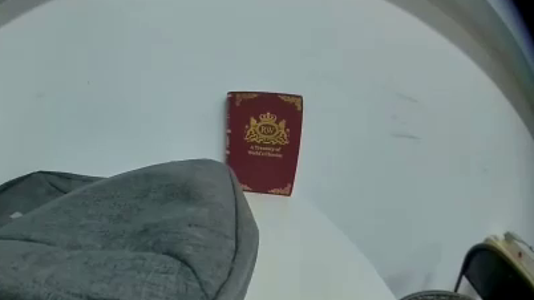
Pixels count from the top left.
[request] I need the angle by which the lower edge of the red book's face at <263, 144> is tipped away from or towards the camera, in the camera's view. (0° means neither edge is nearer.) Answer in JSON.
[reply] {"direction": "away", "degrees": 5}
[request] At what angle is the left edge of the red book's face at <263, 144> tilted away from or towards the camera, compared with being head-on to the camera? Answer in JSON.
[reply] {"direction": "towards", "degrees": 9}
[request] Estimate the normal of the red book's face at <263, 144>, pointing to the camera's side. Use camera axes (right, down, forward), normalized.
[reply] x=0.16, y=0.12, z=-0.98
